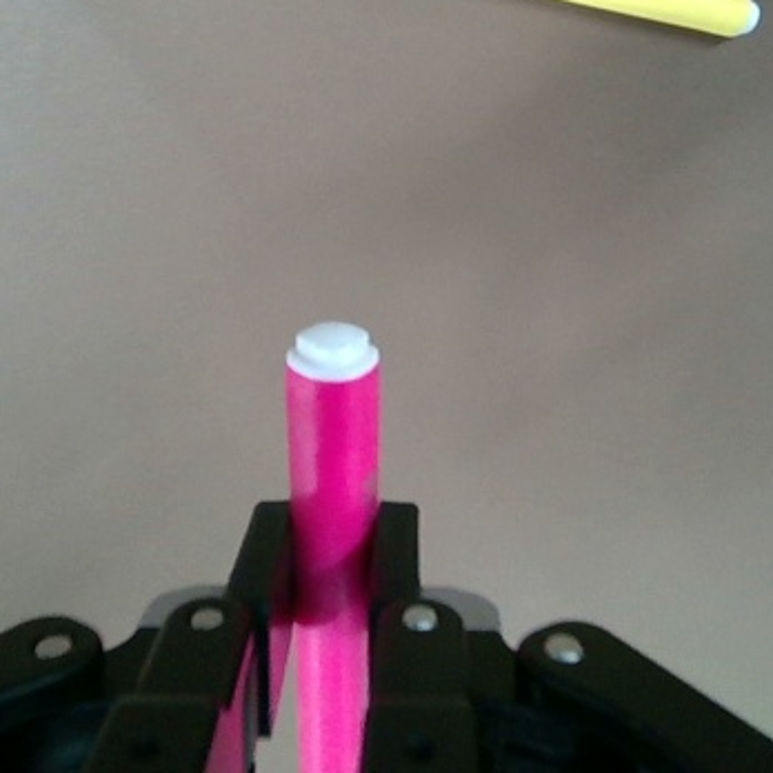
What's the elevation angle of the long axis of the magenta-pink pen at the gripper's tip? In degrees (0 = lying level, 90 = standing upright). 3°
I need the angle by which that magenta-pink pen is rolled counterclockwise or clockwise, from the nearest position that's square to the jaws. clockwise by 2°
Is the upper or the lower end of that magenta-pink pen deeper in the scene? the lower end
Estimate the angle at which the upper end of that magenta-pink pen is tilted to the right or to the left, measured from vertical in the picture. to the right by 1°
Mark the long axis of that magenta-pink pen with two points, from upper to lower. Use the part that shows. (336, 323) and (331, 772)
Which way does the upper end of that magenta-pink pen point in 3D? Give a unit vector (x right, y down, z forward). (0.03, -0.90, -0.44)
